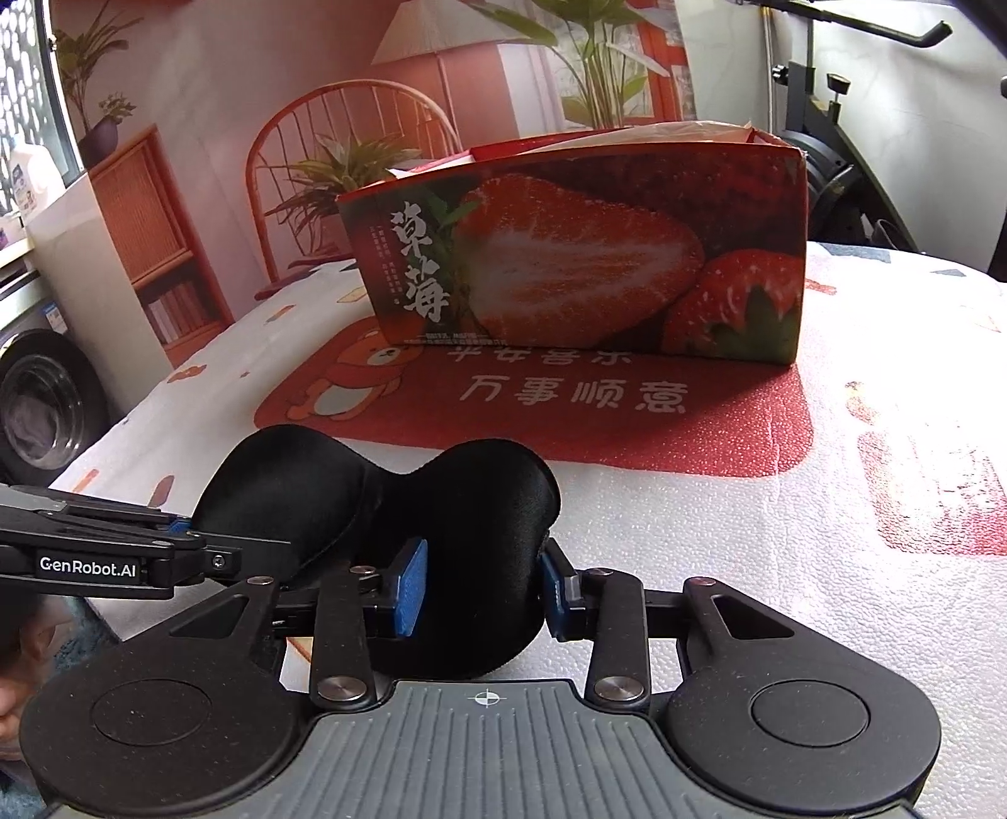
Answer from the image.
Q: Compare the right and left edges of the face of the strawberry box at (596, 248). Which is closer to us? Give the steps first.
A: Normal (right, down, forward): [-0.40, 0.59, -0.70]
Result: Right.
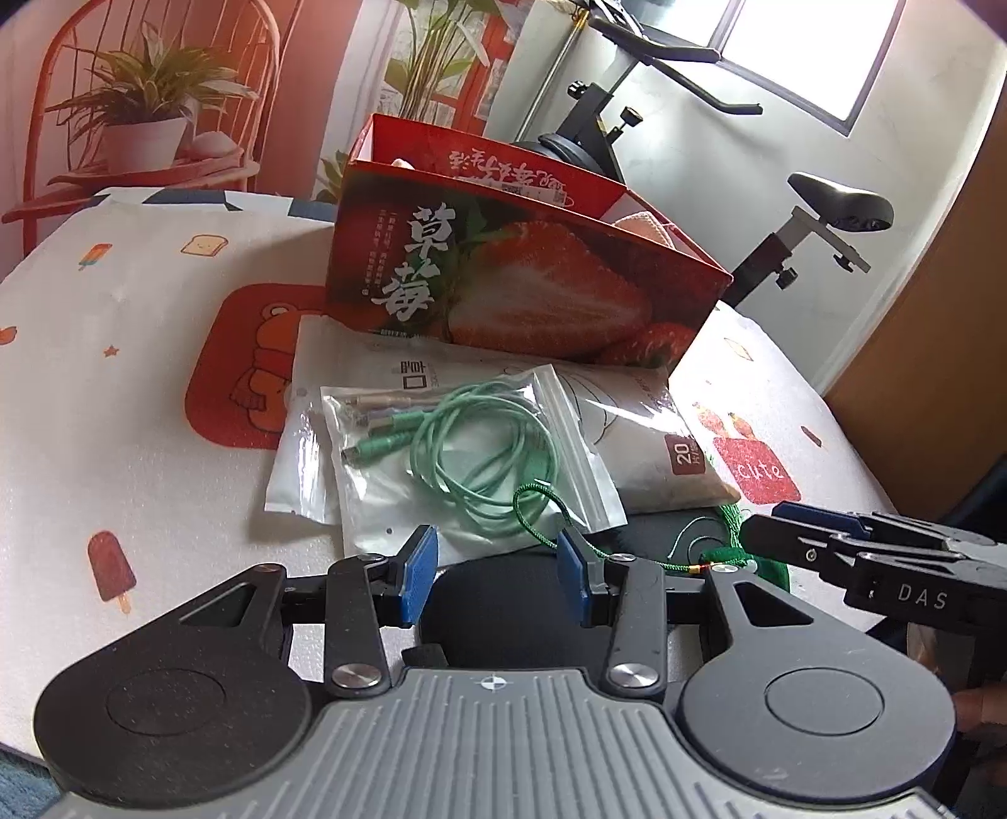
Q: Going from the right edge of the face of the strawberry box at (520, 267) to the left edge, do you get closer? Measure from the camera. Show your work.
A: Normal (right, down, forward): [0.17, 0.69, -0.71]
Result: Yes.
